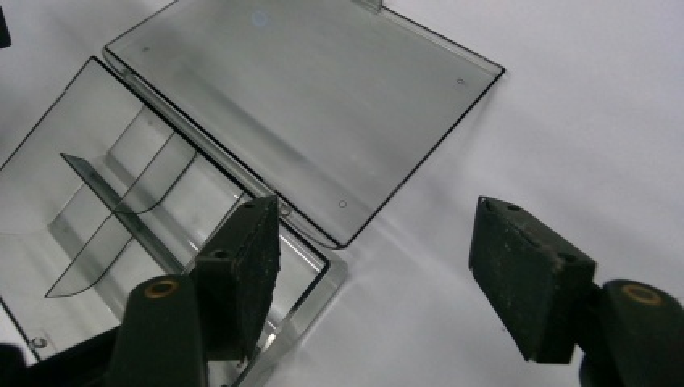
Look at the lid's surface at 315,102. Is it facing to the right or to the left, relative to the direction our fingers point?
left
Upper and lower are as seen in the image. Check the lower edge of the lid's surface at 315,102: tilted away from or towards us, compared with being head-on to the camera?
towards
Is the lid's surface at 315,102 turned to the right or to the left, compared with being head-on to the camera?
left
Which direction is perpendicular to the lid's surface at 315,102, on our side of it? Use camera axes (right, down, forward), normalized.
[-0.25, -0.22, -0.94]
